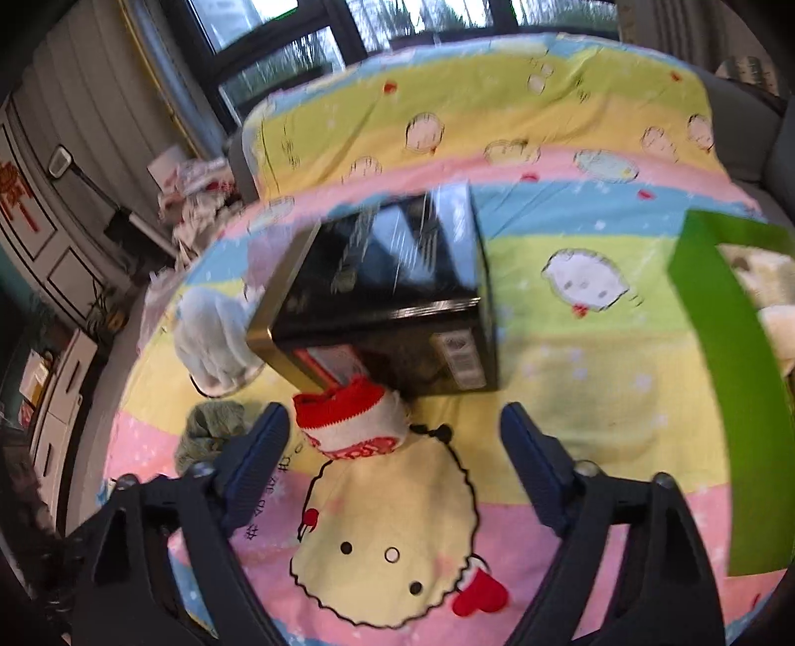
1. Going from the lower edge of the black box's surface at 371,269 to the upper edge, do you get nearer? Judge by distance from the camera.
no
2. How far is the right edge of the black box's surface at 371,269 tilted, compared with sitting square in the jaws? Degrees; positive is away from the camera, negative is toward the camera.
-22
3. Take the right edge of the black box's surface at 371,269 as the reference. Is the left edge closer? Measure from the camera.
no
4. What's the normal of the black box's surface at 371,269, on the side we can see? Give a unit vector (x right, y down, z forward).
[-0.37, -0.58, -0.73]
